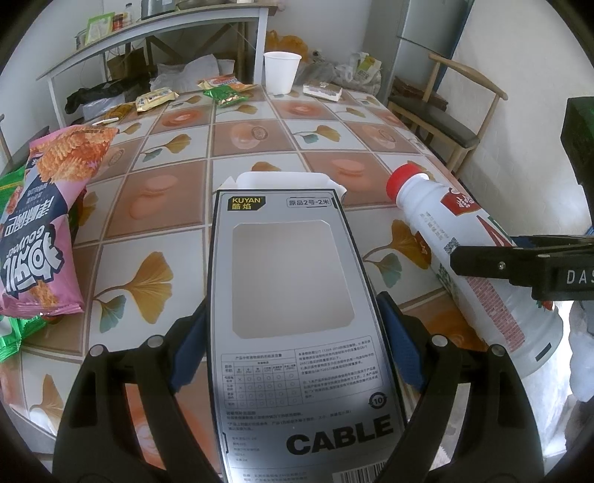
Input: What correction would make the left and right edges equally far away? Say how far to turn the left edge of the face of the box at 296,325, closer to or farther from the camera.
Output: turn it 3° farther from the camera
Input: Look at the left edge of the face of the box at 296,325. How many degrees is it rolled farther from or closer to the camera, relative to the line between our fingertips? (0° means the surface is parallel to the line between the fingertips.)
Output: 2° closer
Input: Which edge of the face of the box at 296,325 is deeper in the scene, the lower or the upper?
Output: upper
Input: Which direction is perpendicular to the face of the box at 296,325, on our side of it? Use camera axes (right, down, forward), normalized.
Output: x=0.05, y=-0.60, z=-0.80
